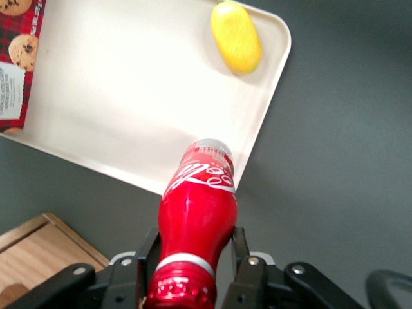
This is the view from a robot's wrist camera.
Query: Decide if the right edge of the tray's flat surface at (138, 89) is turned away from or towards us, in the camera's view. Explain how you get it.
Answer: Normal (right, down, forward): x=-0.11, y=0.20, z=-0.97
Result: Towards us
